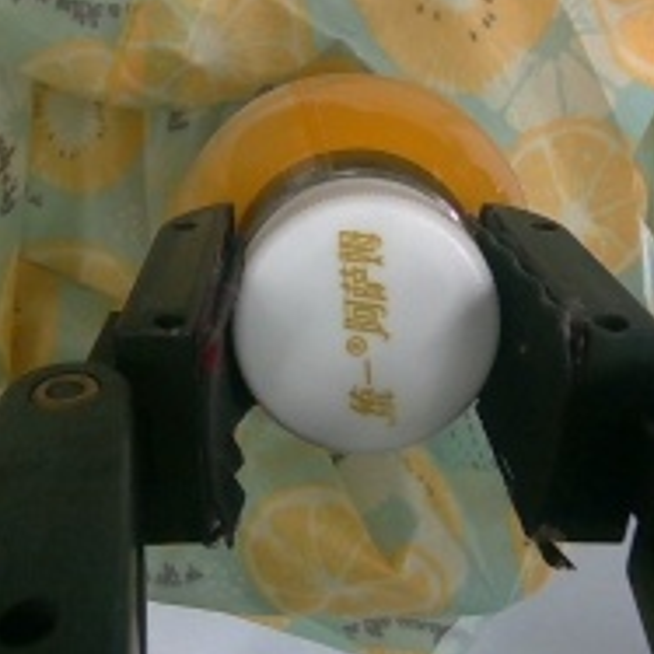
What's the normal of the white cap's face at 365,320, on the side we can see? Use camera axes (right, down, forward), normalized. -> (0.02, 0.28, -0.96)
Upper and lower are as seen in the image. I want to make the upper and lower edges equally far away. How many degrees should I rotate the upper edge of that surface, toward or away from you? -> Turn it away from me by 16 deg
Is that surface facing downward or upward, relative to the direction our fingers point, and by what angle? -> Upward by 7 deg
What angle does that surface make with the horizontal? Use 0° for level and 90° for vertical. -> 1 deg
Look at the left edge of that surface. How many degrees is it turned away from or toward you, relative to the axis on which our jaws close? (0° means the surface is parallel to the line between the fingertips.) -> Away from me by 2 deg
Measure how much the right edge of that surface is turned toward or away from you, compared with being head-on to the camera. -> Away from me by 4 deg
